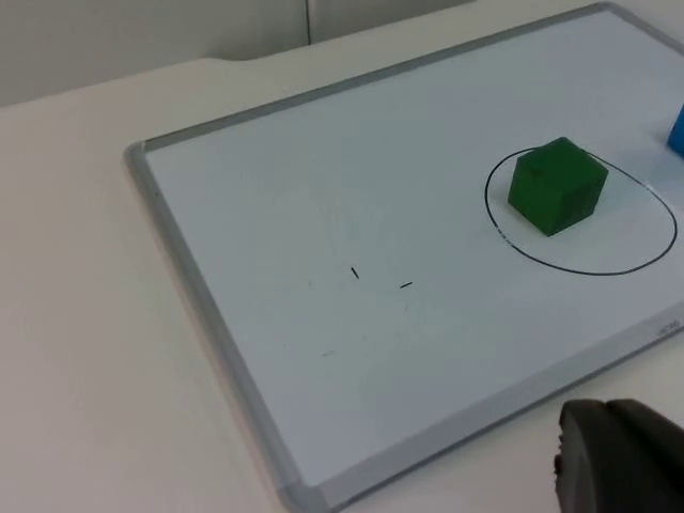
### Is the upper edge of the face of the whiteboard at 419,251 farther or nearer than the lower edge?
Farther

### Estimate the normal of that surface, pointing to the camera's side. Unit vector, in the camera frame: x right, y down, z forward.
[-0.03, -0.68, -0.73]

